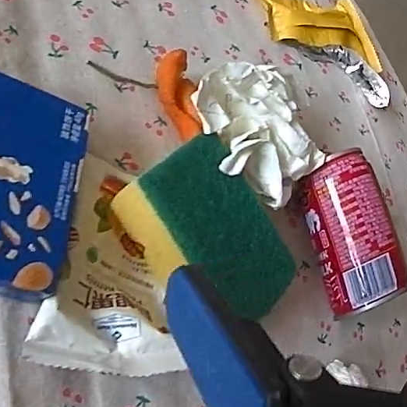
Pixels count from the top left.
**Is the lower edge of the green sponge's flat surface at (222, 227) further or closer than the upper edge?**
closer

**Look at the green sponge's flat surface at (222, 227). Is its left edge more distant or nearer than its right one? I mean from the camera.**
nearer

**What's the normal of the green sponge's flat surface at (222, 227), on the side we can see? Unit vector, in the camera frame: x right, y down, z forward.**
x=0.64, y=-0.34, z=-0.69

